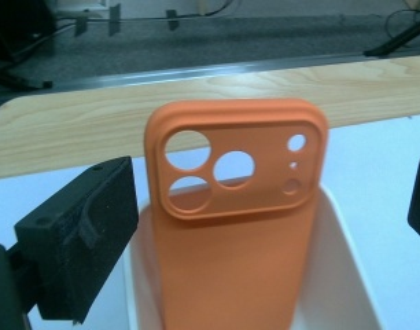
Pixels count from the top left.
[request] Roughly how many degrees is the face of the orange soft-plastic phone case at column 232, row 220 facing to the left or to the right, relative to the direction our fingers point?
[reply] 9° to the right
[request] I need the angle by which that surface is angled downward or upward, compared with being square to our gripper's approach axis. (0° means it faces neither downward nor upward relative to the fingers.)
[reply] 13° downward
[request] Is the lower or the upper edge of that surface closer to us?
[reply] the upper edge
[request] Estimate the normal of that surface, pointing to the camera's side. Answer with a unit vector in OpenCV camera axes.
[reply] (0.06, 0.50, -0.86)
